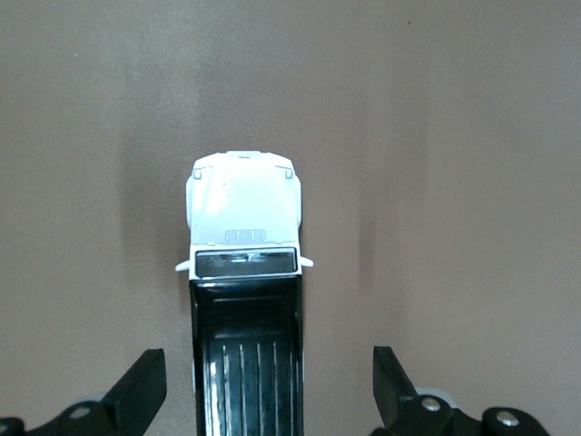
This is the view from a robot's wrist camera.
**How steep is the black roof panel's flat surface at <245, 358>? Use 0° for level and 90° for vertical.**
2°

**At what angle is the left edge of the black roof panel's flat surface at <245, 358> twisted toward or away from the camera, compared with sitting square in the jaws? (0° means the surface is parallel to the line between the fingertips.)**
toward the camera by 8°

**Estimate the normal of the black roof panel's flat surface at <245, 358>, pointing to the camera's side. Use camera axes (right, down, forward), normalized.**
x=0.14, y=0.04, z=-0.99

